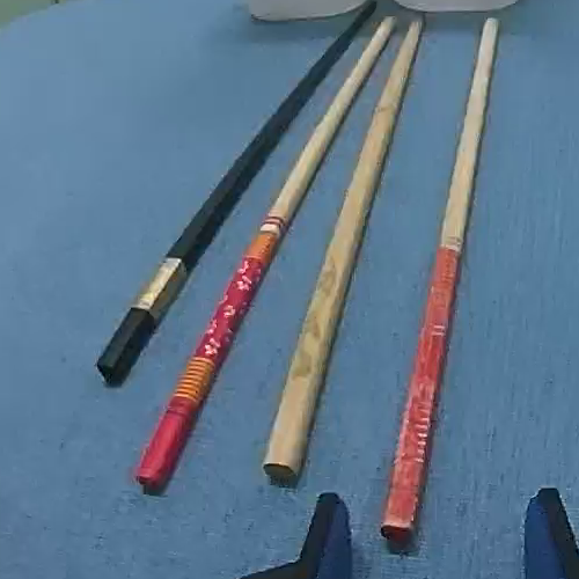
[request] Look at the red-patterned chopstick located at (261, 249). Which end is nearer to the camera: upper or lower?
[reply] Lower
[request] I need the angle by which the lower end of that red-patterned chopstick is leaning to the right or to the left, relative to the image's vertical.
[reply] 27 deg left
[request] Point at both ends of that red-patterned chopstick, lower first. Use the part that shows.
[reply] (146, 491) and (392, 17)
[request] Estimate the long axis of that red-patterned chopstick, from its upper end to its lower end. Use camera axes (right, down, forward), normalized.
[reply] (-0.31, 0.69, -0.66)
